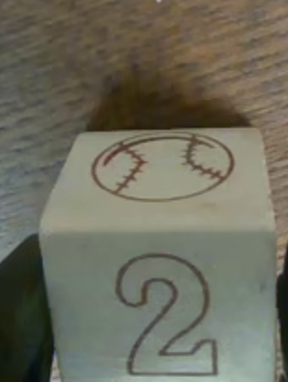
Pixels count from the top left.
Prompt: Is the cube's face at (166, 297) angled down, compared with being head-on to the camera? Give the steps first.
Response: Normal (right, down, forward): x=-0.06, y=0.44, z=-0.90
Result: yes

